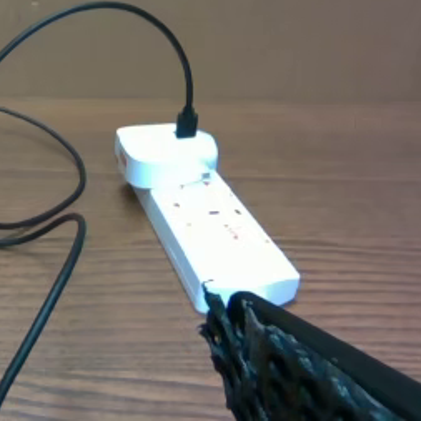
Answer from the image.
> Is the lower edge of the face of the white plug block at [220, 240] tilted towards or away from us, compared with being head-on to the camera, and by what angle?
51 degrees towards us
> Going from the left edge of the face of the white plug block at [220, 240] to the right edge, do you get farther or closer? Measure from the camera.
Farther
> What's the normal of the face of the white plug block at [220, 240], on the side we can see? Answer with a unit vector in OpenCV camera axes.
x=0.13, y=-0.80, z=-0.59
